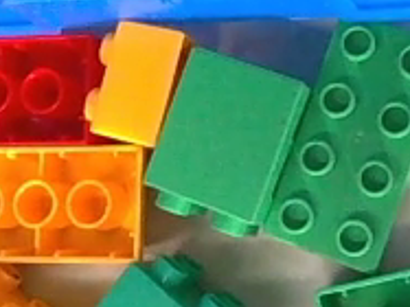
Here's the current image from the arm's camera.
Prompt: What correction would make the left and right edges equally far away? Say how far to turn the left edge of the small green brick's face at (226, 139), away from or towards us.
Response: Turn it towards us by 15 degrees.

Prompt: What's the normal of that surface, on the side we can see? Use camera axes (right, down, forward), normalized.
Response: x=-0.29, y=-0.08, z=-0.95

